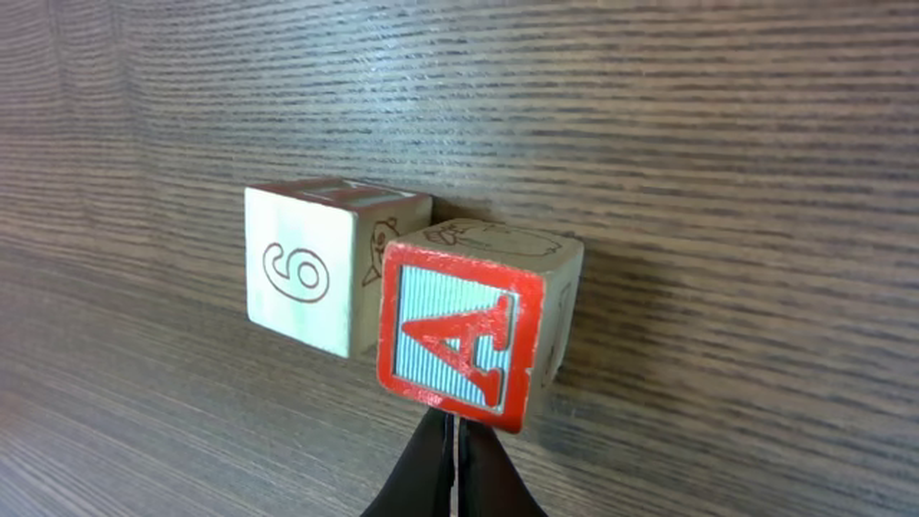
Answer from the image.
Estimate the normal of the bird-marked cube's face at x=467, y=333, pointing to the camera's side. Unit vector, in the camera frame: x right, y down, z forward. x=-0.35, y=0.19, z=-0.92
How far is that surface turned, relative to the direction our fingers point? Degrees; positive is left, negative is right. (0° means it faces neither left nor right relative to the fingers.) 21
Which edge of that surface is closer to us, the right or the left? right
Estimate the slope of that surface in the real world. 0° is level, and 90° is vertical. 5 deg
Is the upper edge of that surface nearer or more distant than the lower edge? nearer
